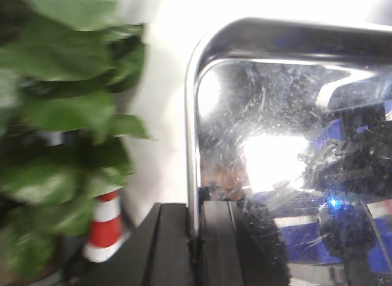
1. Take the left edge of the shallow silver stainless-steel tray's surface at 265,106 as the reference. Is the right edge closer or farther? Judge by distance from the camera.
farther
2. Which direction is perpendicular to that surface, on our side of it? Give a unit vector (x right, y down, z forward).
(0.23, -0.05, -0.97)
